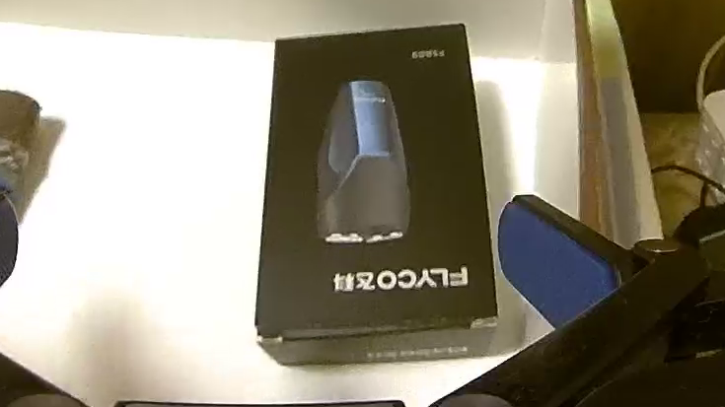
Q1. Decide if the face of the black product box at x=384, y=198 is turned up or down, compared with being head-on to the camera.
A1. Up.

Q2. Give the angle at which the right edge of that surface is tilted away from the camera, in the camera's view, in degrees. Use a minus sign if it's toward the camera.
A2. -4

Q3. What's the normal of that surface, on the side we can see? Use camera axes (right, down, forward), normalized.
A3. x=-0.09, y=-0.47, z=-0.88

